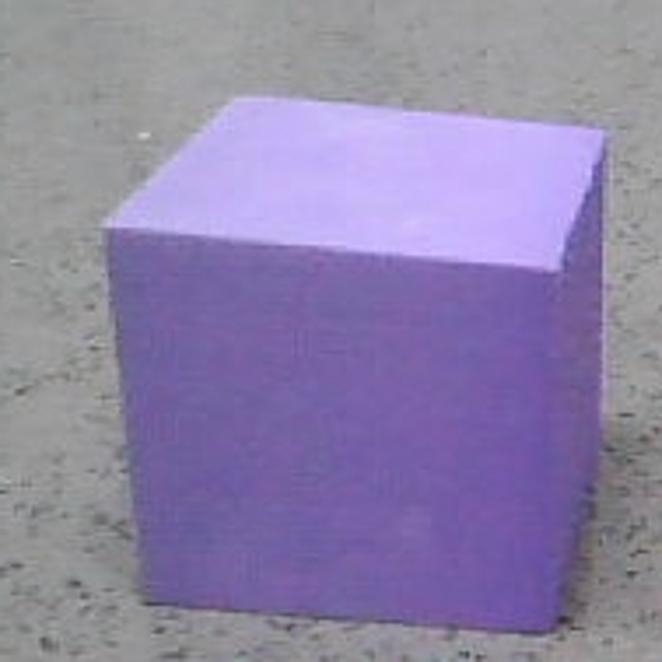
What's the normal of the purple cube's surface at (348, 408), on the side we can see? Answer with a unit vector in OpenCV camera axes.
[-0.24, 0.39, -0.89]
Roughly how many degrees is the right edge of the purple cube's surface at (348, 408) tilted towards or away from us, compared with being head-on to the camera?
towards by 15°
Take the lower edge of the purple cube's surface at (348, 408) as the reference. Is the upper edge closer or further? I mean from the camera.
closer
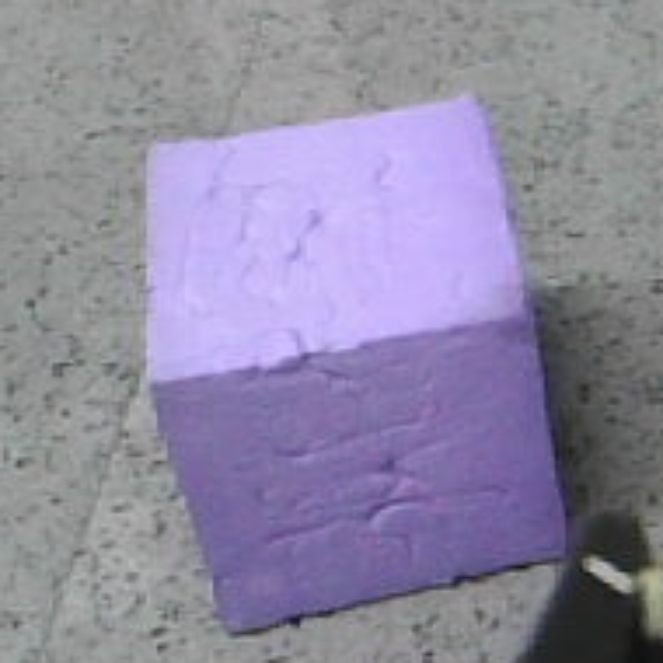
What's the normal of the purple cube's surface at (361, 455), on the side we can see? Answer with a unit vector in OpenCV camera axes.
[0.09, 0.65, -0.75]
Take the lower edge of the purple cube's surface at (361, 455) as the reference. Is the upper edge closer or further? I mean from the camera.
closer
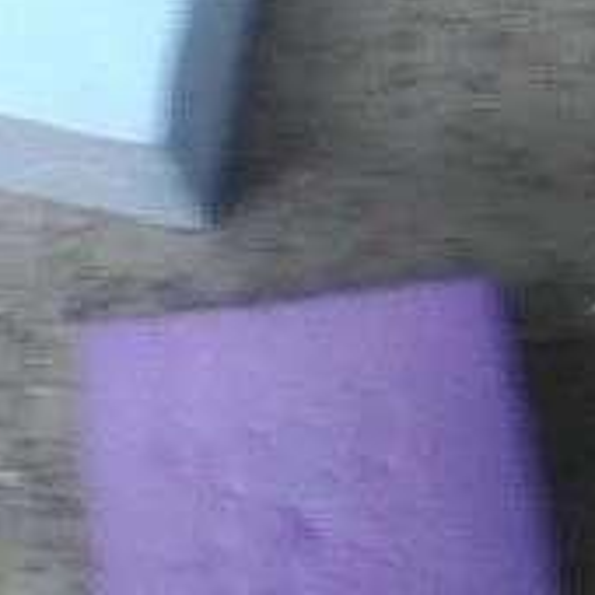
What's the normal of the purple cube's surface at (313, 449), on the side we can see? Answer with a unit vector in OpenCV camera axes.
[0.00, -0.17, -0.99]
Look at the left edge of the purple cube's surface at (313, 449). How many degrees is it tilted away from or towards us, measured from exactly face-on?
0°
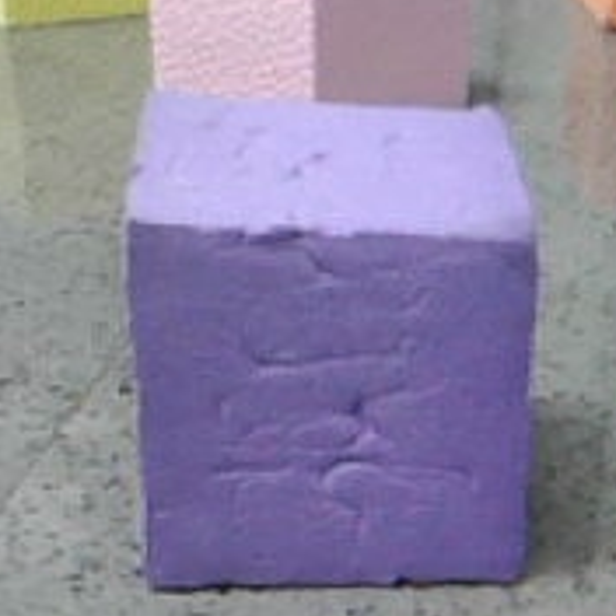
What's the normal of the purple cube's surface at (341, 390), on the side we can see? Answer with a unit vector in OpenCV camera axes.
[0.02, 0.37, -0.93]
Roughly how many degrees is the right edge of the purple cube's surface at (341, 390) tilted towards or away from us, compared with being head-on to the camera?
away by 3°
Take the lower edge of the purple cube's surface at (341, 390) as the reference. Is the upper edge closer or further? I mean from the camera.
closer
